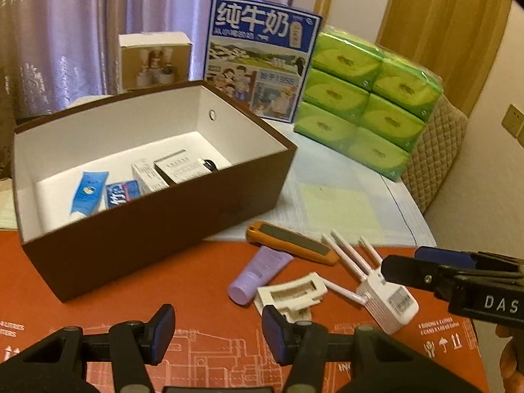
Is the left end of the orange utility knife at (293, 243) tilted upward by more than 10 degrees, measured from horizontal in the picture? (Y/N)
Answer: Y
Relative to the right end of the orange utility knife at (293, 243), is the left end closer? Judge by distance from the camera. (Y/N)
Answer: Y
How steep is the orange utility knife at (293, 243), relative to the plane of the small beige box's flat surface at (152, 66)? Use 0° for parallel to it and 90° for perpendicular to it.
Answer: 33 degrees
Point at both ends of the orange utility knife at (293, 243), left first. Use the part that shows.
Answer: (247, 228) and (338, 259)
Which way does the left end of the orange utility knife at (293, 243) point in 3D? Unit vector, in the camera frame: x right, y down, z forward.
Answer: [-0.95, -0.31, -0.09]
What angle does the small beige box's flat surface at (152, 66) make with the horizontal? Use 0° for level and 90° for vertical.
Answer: 90 degrees
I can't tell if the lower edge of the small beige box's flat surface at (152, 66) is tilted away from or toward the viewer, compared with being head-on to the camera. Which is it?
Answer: away
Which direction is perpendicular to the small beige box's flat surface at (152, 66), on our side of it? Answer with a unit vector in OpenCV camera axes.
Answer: [0.40, 0.69, -0.61]
